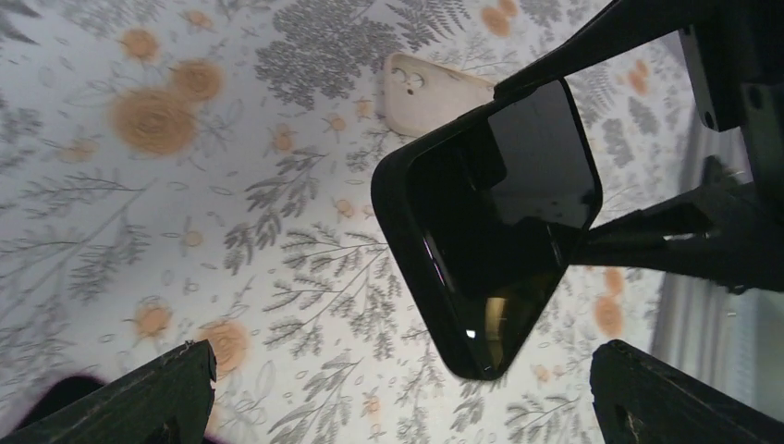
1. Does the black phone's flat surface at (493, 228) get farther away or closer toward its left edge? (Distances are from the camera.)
closer
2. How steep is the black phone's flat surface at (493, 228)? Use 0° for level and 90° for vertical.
16 degrees
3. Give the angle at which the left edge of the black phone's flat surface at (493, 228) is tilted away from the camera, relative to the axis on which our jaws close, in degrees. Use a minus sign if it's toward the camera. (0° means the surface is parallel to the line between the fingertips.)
-43
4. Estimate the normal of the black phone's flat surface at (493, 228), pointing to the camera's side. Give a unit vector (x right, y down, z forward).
x=0.67, y=-0.22, z=-0.71
